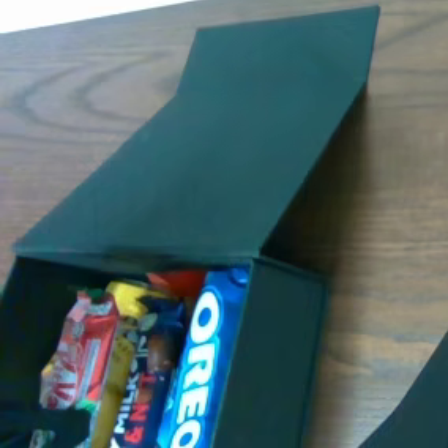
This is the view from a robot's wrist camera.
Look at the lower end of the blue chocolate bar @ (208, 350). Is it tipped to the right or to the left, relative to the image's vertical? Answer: to the left
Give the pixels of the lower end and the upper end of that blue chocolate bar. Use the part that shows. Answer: (182, 447) and (230, 265)
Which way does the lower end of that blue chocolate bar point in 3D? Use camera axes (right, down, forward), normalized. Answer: [-0.21, 0.93, -0.30]
